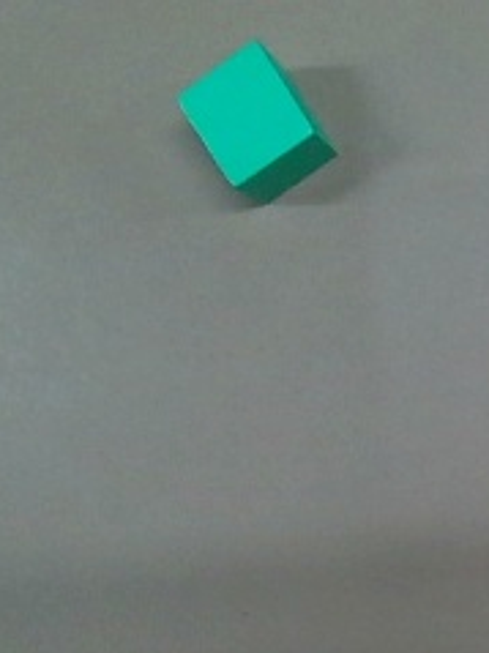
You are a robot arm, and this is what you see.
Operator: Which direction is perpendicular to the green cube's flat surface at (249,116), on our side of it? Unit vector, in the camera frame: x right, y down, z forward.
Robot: x=-0.32, y=0.01, z=-0.95
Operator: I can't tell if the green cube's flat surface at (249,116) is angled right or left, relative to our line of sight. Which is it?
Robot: Left.
